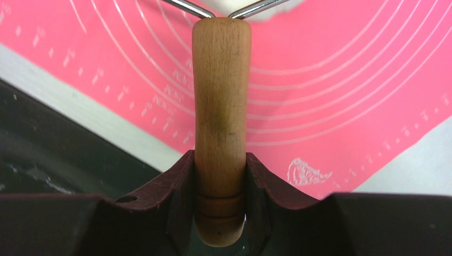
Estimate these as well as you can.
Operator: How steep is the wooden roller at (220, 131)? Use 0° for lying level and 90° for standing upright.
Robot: 14°
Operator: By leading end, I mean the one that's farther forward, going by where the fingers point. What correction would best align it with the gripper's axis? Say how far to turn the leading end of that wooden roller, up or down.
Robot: turn it down by 54°
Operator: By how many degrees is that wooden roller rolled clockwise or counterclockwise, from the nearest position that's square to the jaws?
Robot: clockwise by 1°
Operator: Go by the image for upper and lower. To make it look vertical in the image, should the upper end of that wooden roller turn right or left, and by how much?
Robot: turn it left by 1°
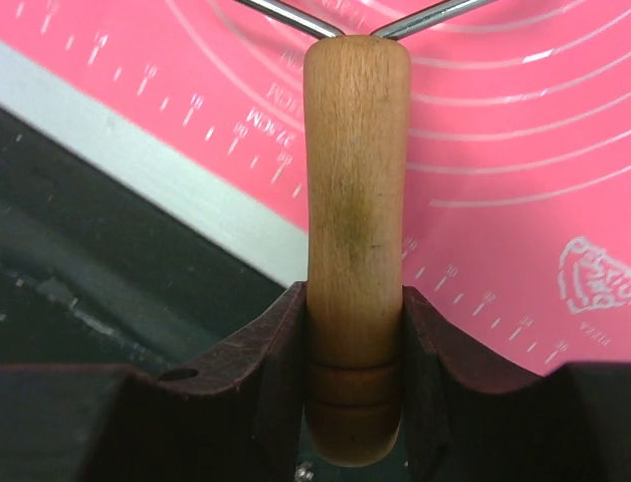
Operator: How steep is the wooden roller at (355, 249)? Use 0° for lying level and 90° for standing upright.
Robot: 11°
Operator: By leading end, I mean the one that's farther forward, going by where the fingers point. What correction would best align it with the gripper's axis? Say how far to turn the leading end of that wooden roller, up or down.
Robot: turn it down by 48°
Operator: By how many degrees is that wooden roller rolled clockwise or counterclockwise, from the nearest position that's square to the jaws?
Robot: clockwise by 3°
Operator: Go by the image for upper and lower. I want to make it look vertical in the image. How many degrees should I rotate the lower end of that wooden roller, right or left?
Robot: turn it right by 2°
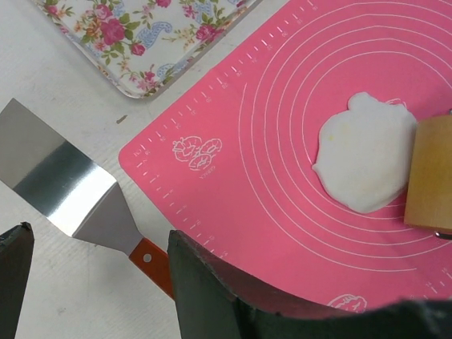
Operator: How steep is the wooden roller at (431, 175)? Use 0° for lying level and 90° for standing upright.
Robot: 1°
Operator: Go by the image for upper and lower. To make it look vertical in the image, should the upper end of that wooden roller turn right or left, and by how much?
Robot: turn it left by 3°
